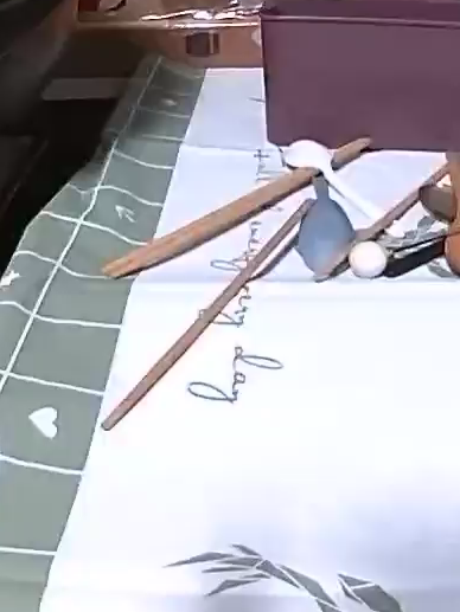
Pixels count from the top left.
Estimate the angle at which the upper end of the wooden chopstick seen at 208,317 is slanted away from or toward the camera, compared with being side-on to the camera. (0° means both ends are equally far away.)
38 deg away.
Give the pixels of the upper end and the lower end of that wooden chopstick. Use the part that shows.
313,204 and 103,428
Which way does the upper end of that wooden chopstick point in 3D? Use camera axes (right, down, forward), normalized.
x=0.53, y=-0.58, z=0.62
